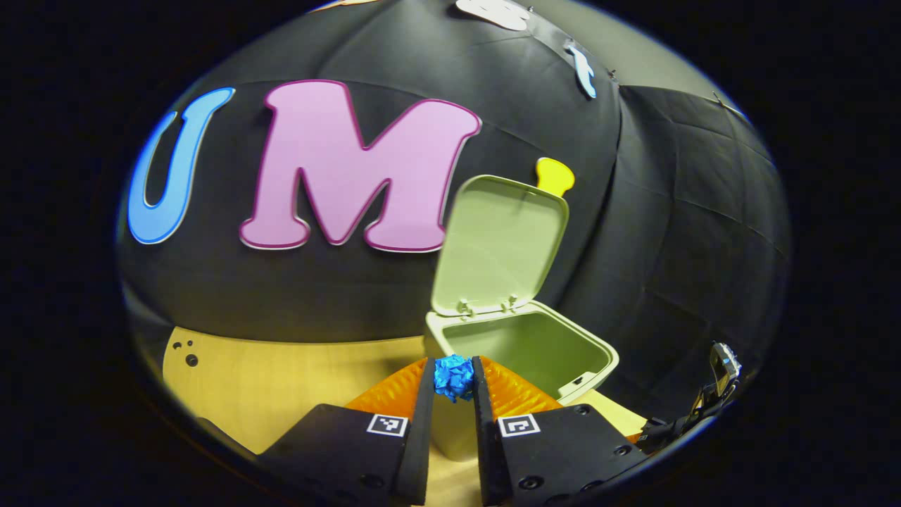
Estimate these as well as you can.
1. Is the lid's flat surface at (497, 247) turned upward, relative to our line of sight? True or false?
False.
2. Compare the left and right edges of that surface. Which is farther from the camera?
Right.
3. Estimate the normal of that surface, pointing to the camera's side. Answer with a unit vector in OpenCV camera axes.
[0.42, 0.33, -0.85]
